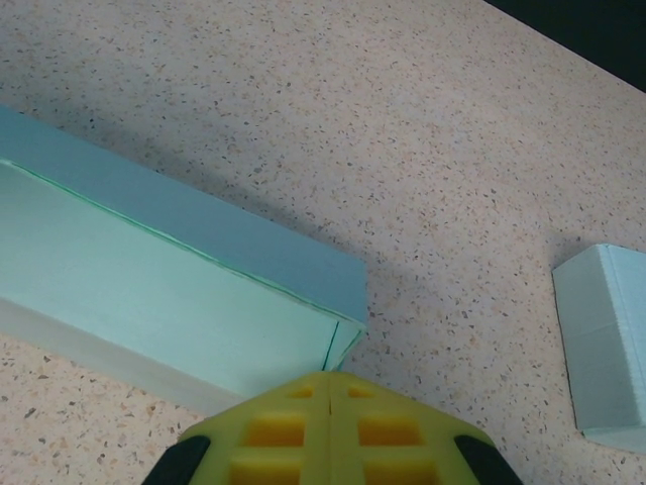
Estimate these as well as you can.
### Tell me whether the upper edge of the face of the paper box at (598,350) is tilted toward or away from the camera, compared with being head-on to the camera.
Away from the camera

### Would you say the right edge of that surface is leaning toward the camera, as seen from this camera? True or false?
True

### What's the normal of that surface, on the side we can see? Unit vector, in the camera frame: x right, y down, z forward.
(-0.97, -0.21, -0.10)

